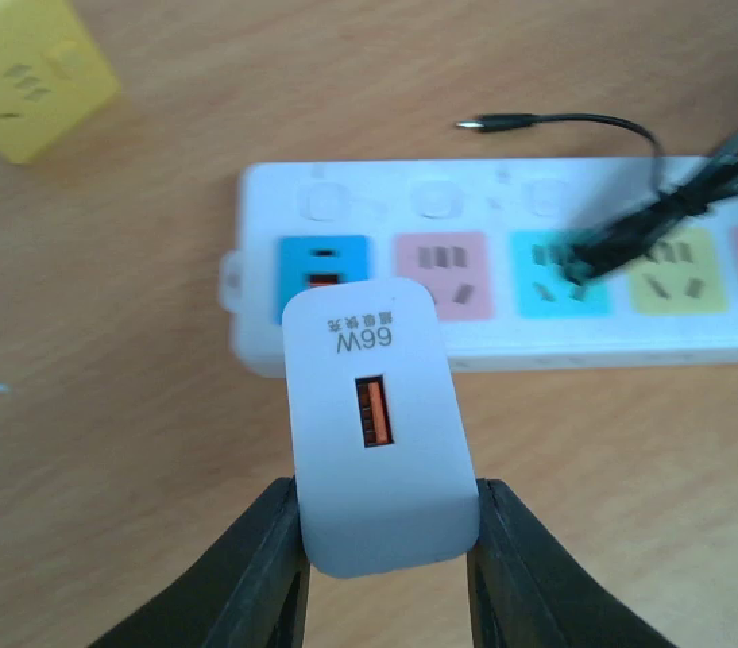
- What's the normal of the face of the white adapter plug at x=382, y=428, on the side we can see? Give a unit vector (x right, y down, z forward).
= [0.05, -0.37, -0.93]
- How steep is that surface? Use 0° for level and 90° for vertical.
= 5°.
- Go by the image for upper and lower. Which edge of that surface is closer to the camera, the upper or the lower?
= Lower.
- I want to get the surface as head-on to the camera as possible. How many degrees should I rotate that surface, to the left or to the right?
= Turn it 4° left.
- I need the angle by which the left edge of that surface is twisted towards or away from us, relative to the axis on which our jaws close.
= 5° towards.
